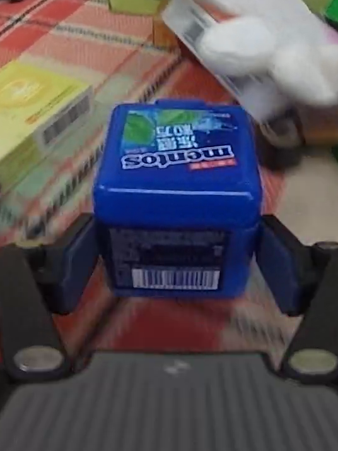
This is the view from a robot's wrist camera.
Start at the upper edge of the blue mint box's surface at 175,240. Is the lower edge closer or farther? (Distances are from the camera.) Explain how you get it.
Normal (right, down, forward): x=-0.04, y=0.67, z=-0.74
Result: Farther.
